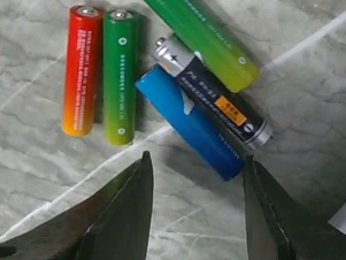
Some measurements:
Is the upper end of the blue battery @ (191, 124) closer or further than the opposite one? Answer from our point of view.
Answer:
closer
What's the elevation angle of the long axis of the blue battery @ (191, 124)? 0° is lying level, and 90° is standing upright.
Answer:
1°
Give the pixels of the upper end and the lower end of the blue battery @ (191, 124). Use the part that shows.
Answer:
(145, 73) and (237, 174)
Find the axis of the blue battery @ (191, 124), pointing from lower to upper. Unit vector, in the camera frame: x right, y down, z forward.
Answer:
[-0.67, -0.72, -0.21]
